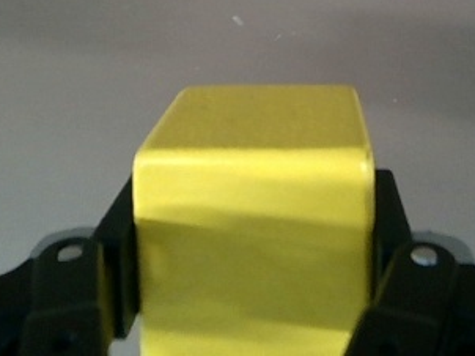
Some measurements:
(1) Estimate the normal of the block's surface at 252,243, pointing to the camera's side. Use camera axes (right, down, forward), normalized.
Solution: x=-0.05, y=0.39, z=-0.92
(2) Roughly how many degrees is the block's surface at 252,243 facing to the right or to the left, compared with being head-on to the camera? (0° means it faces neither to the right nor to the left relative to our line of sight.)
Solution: left by 2 degrees
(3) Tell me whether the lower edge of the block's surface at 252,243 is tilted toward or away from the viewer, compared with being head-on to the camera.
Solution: away
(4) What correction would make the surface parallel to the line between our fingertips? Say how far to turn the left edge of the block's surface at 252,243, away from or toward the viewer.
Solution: turn it away from the viewer by 3 degrees
